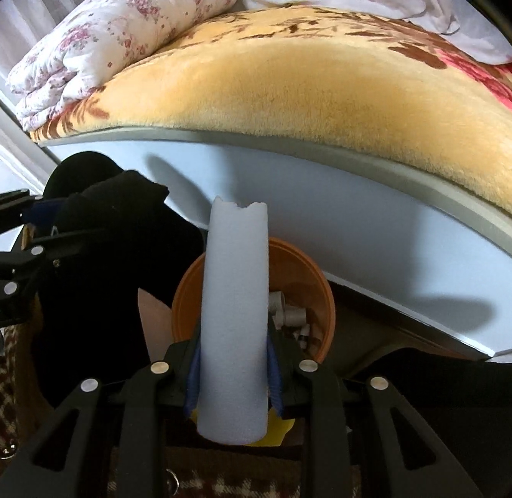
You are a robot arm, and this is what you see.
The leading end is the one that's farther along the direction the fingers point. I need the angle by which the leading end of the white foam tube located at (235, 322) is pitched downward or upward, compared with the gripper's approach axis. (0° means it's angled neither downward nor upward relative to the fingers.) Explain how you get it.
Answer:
Ends: upper (237, 197); lower (232, 444)
Axis, lower to upper (right, down, forward): [-0.01, -0.91, 0.41]
Fingers: [-0.09, -0.19, 0.98]
Result: 55 degrees upward
